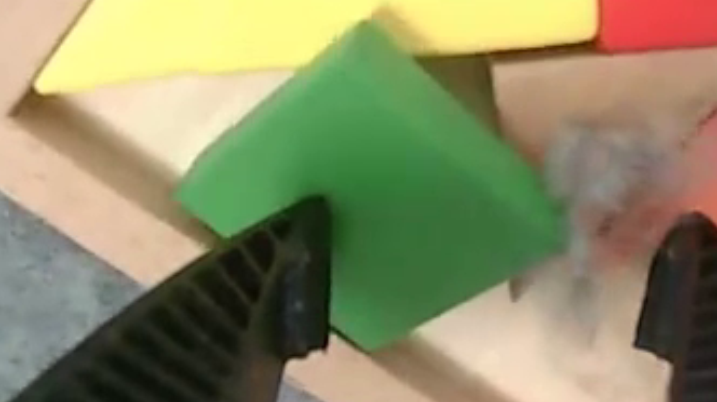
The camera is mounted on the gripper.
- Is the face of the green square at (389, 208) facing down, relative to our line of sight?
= Yes.
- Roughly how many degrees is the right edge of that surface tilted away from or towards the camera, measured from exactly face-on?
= Towards by 13°.
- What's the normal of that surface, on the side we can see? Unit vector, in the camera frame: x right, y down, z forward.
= x=-0.20, y=0.62, z=-0.76
